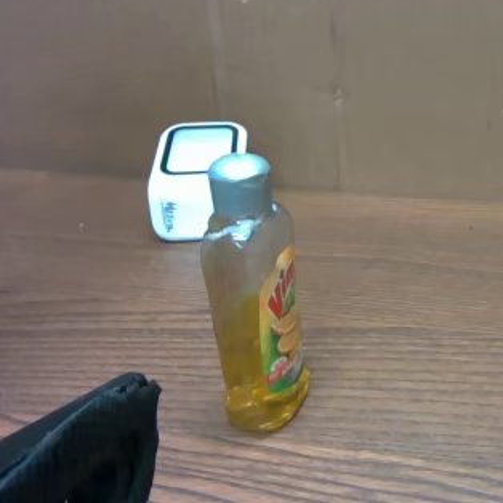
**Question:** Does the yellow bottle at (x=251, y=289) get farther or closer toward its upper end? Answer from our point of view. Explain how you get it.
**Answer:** Ends: upper (x=237, y=154); lower (x=267, y=431)
Axis, lower to upper (right, down, forward): x=-0.10, y=-0.91, z=-0.40
Result: Closer

